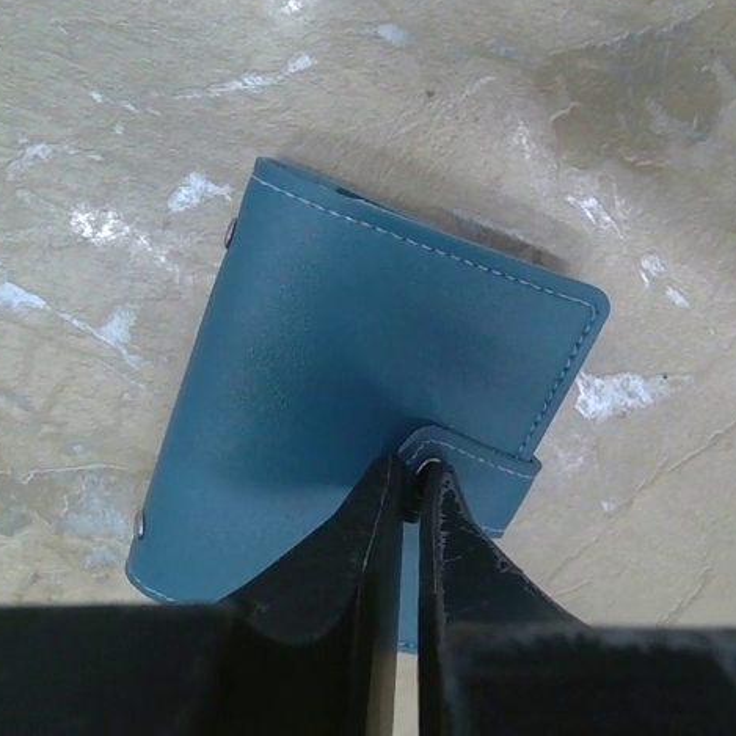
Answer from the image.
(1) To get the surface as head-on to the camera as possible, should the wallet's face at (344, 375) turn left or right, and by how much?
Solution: turn it 4 degrees right
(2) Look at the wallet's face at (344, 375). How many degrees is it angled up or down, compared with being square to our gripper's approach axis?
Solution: 26 degrees up
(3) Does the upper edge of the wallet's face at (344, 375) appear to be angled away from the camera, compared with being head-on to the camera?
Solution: no
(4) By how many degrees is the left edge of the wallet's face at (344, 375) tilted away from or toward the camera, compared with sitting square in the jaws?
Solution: 4 degrees toward the camera
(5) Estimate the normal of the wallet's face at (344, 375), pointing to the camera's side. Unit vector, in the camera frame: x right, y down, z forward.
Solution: (-0.04, 0.39, -0.92)
